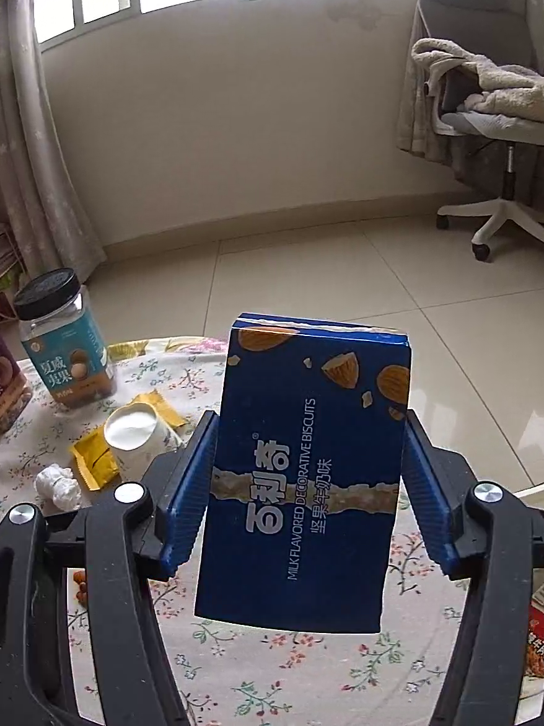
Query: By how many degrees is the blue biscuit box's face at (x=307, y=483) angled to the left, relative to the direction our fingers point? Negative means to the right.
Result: 1
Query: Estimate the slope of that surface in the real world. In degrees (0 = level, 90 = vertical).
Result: 39 deg
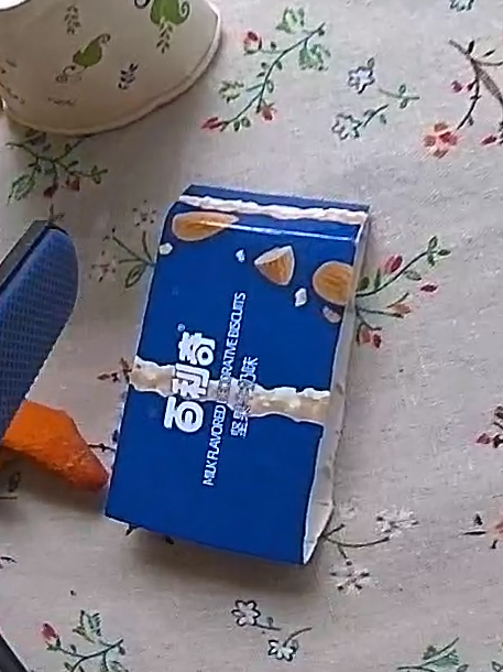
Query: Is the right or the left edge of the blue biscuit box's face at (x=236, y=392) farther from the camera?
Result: the left edge
